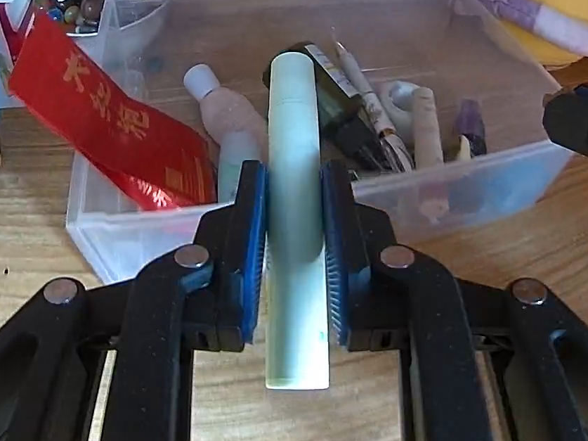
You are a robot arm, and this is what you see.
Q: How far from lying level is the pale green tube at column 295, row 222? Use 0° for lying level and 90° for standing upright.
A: 17°.
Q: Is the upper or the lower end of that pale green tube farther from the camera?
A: The upper end.
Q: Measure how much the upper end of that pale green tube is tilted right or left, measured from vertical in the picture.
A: 1° left.
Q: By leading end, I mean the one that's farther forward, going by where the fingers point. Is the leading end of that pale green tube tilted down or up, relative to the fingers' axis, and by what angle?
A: 40° up.
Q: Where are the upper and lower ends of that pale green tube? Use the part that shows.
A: column 291, row 51 and column 299, row 390
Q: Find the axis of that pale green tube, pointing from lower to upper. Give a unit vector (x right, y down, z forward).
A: x=-0.02, y=-0.97, z=0.24
